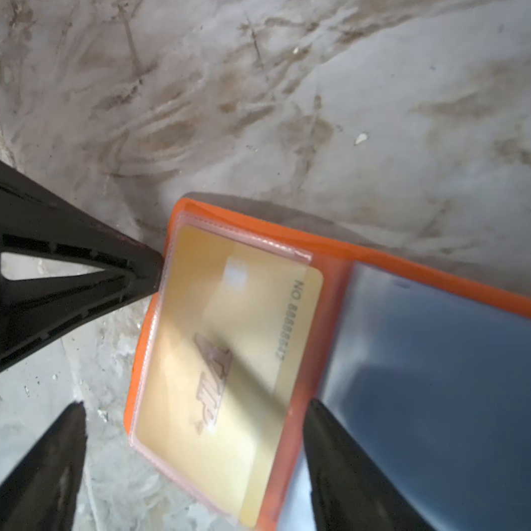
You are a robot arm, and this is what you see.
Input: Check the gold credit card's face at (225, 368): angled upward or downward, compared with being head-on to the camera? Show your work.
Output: Normal (right, down, forward): [-0.31, 0.08, -0.95]
Result: Down
